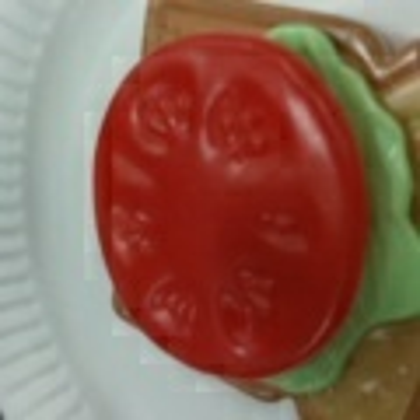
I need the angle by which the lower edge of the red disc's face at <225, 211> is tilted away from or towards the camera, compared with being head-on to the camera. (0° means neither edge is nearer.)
Away by 13 degrees.
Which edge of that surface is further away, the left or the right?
Left.
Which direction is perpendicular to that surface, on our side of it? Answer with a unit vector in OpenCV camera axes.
(-0.59, 0.19, -0.78)
